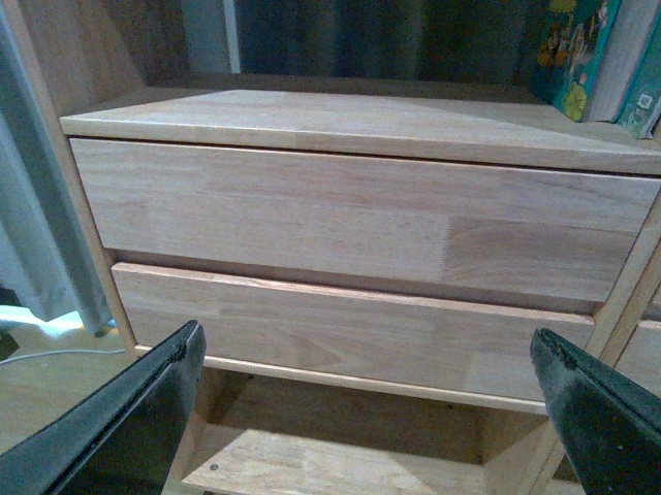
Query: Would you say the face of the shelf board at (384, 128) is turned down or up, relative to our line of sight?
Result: Up.
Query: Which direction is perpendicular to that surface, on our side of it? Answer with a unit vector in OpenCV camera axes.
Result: x=0.01, y=-0.85, z=-0.53
